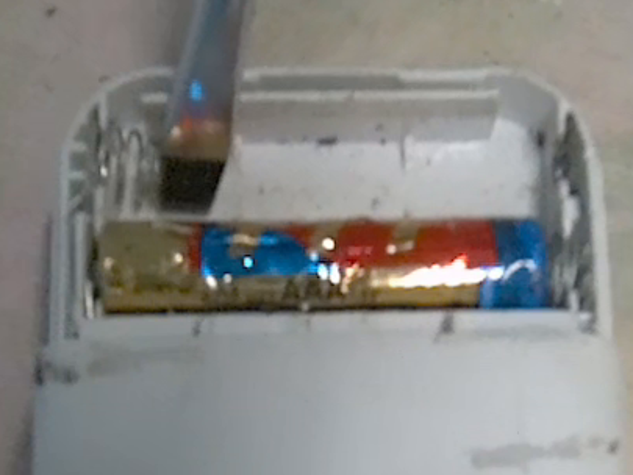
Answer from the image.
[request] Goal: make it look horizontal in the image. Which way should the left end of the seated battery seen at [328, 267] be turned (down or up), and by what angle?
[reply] 0 degrees.
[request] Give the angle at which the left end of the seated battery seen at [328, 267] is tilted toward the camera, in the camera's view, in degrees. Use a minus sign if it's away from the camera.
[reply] 0
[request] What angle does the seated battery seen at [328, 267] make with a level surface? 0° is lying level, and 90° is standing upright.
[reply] 13 degrees.
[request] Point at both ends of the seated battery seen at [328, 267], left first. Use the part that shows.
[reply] [91, 267] and [563, 267]
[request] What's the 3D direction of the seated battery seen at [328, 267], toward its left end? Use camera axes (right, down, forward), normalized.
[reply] [-1.00, 0.00, 0.01]
